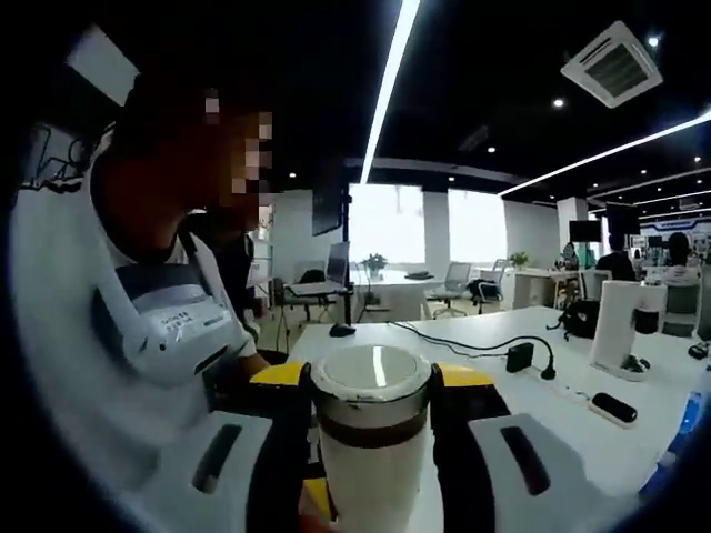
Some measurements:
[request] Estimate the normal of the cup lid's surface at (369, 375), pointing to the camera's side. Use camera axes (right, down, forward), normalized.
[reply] [-0.02, -0.98, -0.18]
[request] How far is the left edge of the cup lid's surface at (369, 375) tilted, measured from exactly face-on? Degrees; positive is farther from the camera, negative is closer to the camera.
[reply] 1
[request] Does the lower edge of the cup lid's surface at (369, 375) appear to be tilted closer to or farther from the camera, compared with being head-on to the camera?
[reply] closer
